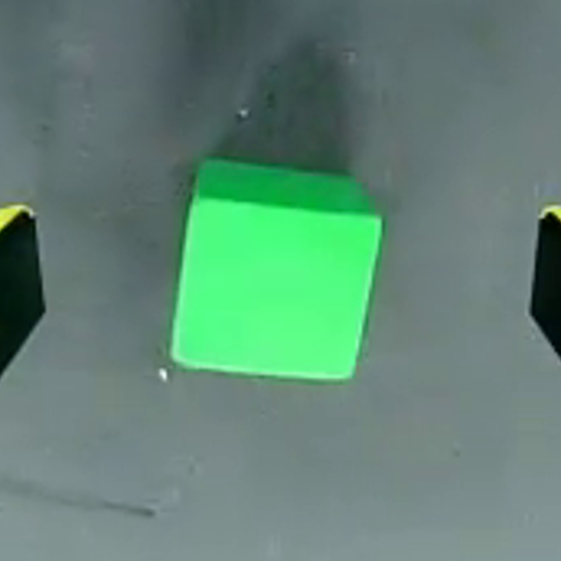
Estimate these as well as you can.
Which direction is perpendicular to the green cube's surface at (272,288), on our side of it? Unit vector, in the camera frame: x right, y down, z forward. x=0.05, y=0.35, z=-0.94
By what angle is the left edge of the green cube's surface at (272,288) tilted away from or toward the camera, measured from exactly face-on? toward by 2°
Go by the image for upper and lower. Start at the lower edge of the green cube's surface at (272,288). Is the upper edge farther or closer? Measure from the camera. closer
